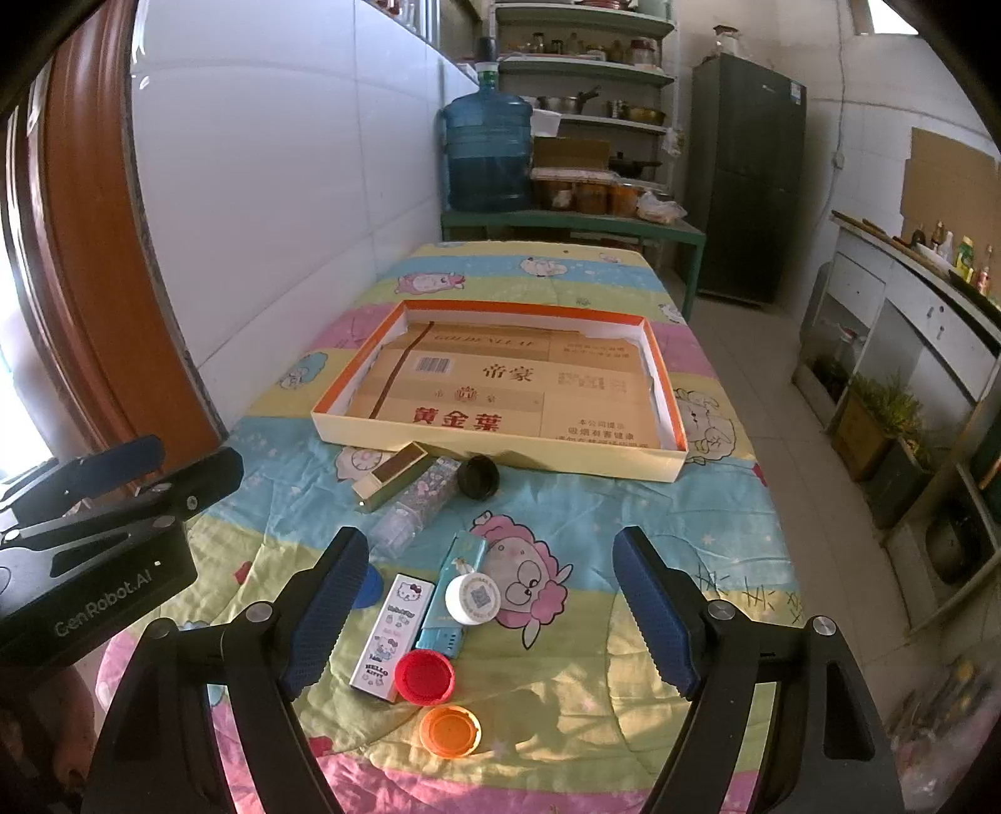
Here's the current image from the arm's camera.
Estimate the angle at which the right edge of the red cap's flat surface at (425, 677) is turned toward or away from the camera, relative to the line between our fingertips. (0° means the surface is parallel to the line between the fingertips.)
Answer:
away by 6 deg
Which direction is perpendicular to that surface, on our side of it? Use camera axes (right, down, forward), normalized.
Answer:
x=0.12, y=-0.58, z=-0.81
